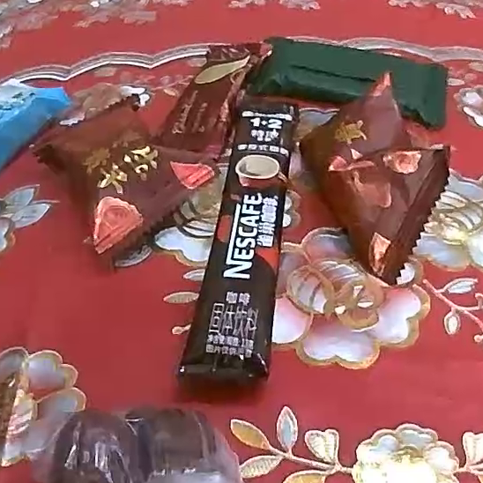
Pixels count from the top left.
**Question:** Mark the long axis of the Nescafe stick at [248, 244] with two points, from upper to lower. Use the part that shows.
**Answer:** [269, 97] and [223, 391]

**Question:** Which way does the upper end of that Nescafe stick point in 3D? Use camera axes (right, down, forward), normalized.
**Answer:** [0.13, -0.74, 0.66]

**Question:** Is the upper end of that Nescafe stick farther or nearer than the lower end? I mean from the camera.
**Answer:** Farther

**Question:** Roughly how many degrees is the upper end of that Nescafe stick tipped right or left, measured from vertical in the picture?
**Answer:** Right by 9°

